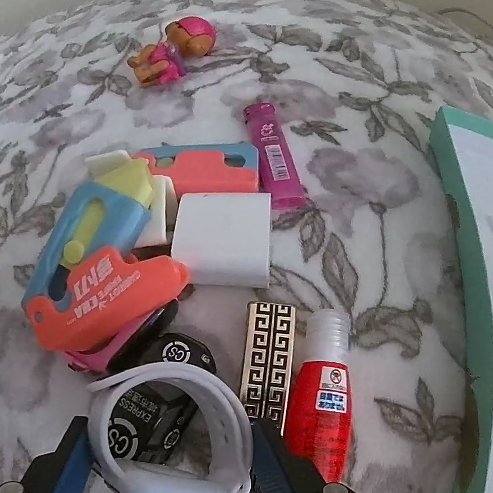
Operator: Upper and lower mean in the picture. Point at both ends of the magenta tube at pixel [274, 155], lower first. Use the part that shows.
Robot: [288, 208] and [257, 103]
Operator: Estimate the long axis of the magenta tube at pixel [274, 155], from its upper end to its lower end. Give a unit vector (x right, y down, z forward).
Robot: [0.12, 0.87, -0.48]
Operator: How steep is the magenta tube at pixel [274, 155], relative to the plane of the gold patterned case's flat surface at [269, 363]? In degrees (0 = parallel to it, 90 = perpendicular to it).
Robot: 0 degrees.
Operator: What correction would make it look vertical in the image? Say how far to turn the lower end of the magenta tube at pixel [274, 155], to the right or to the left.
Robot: Turn it left by 17 degrees.
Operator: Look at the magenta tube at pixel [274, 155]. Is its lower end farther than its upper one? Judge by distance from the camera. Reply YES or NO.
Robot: NO
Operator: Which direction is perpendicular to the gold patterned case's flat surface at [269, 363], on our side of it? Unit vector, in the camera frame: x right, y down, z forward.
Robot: [-0.03, -0.48, -0.88]
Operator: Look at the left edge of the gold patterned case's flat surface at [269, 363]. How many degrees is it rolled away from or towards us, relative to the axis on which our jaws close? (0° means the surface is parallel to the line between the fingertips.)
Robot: Away by 14 degrees.
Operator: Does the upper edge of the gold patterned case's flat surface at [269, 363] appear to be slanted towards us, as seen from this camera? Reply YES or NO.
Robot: NO
